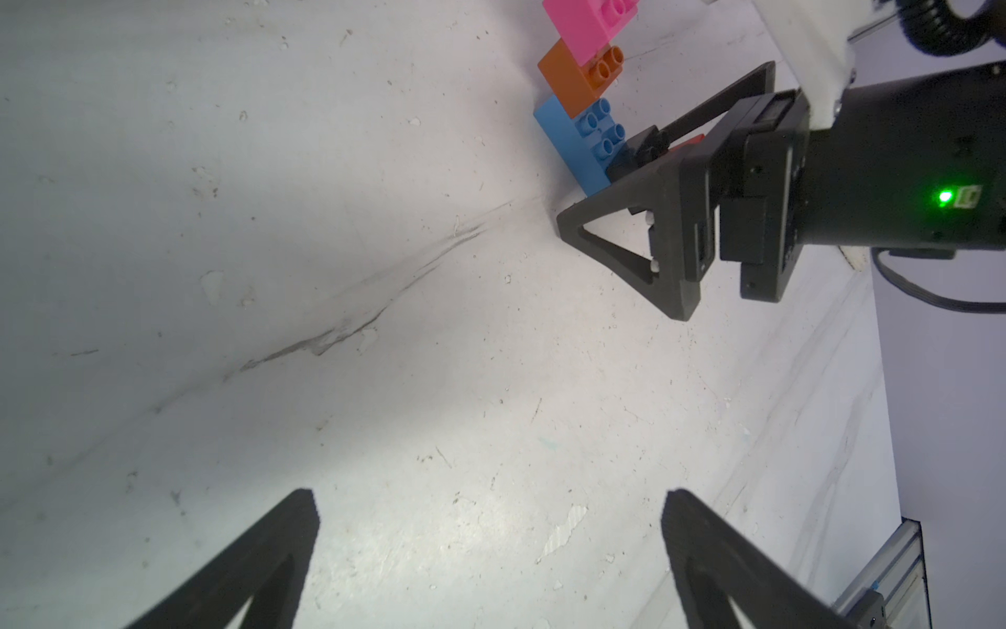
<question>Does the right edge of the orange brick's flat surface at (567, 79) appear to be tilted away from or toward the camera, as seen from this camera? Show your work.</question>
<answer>Normal (right, down, forward): (-0.56, 0.60, -0.56)
Result: Toward.</answer>
